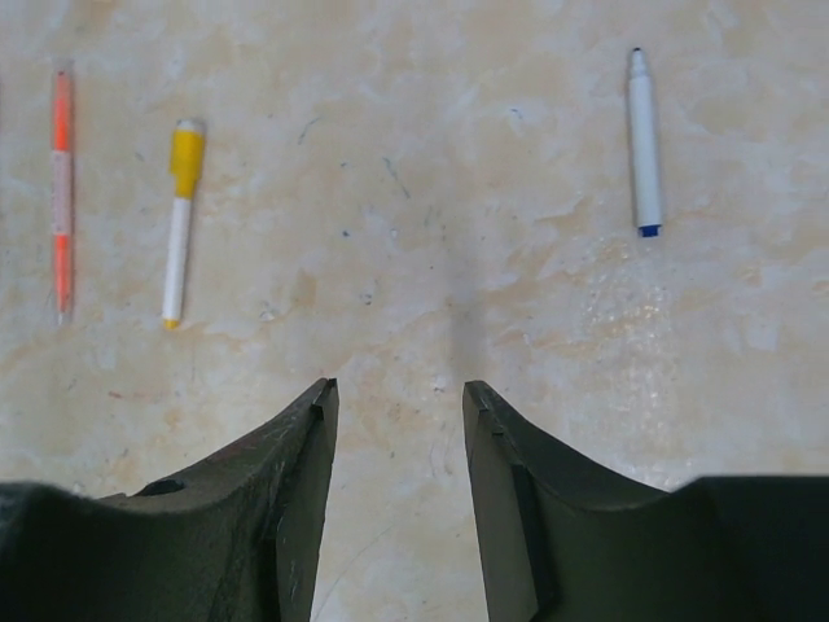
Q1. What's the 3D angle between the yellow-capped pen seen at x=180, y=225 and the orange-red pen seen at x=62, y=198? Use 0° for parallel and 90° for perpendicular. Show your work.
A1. Ends: upper x=191, y=118; lower x=170, y=328
Axis, lower to upper (right, down, forward): x=0.18, y=-0.97, z=-0.17
Other ends: upper x=61, y=62; lower x=63, y=323
Other axis, lower to upper: x=0.05, y=-1.00, z=-0.08
Result: 9 degrees

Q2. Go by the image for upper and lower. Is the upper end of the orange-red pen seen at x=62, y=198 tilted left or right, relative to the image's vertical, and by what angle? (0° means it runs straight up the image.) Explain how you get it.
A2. Ends: upper x=61, y=62; lower x=63, y=323
Result: 0 degrees

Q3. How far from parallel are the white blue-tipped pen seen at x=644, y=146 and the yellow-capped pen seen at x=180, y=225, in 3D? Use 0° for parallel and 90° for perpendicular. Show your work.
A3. Ends: upper x=638, y=47; lower x=650, y=237
Axis, lower to upper (right, down, forward): x=-0.07, y=-1.00, z=-0.02
Other ends: upper x=191, y=118; lower x=170, y=328
Other axis, lower to upper: x=0.18, y=-0.97, z=-0.17
Result: 17 degrees

